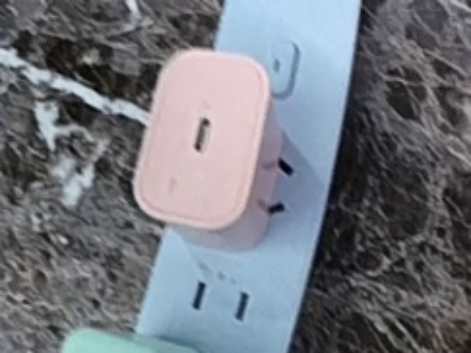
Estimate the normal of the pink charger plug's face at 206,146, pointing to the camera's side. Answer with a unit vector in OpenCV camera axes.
(-0.14, -0.27, -0.95)
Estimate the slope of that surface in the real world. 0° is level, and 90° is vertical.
0 degrees
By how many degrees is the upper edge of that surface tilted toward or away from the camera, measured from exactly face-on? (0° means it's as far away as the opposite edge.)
18 degrees away from the camera
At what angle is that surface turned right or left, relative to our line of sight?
11 degrees left
